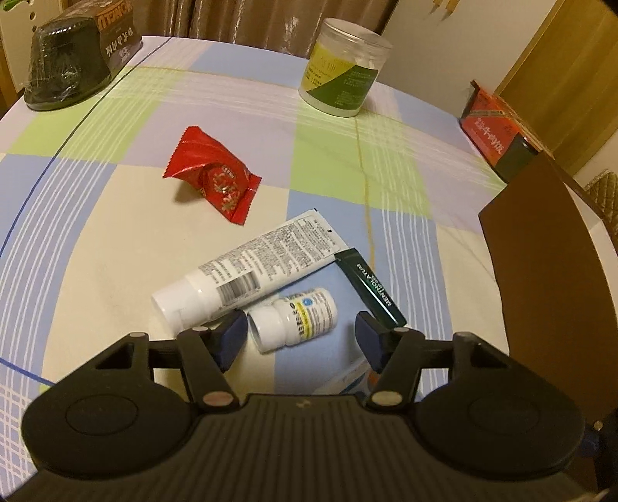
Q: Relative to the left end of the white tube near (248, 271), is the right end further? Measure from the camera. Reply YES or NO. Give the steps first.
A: Ends: right (336, 225); left (161, 318)
Axis, left to right (right, down, forward): (0.65, -0.37, 0.67)
Result: YES
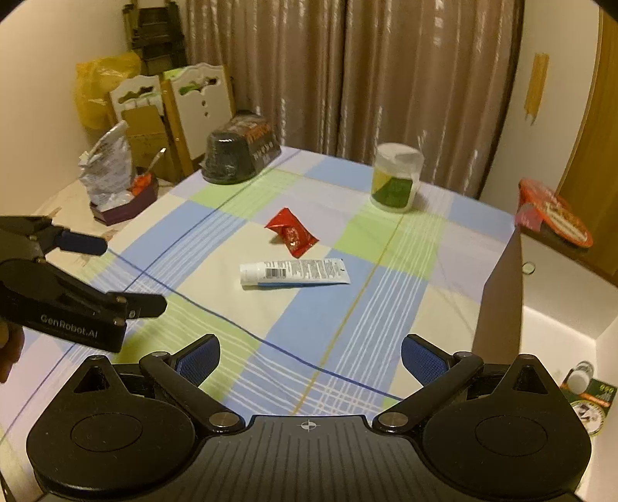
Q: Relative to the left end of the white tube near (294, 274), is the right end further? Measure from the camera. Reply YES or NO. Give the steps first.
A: Ends: right (349, 270); left (240, 277)
Axis, left to right (right, down, forward): (0.96, -0.04, 0.26)
Result: YES
